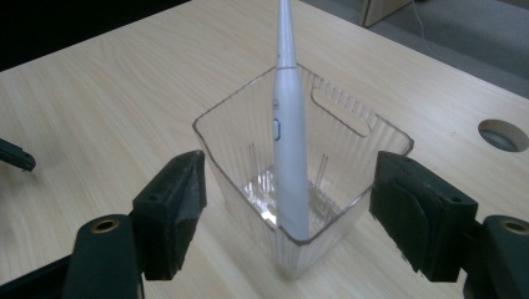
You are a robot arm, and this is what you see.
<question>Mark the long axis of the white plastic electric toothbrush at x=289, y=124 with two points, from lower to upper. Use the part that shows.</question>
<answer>x=293, y=240 and x=284, y=0</answer>
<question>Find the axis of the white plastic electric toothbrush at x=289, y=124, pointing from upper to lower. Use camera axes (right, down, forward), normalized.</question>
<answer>x=0.05, y=1.00, z=0.08</answer>
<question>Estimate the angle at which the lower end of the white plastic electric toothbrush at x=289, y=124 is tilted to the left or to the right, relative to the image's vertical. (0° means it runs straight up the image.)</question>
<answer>2° right</answer>
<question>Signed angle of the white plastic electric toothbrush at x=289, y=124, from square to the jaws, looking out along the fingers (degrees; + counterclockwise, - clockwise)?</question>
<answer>3</answer>
